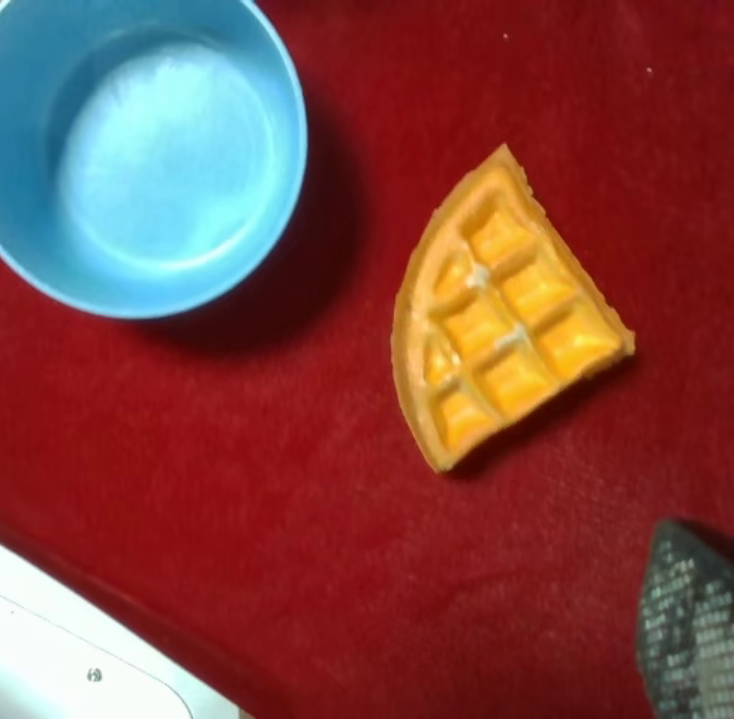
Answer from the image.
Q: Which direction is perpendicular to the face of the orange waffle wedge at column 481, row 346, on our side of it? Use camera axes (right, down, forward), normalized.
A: x=0.11, y=0.13, z=-0.99
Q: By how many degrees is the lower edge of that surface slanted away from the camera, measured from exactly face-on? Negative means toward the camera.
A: 7
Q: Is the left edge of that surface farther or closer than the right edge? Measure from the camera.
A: closer
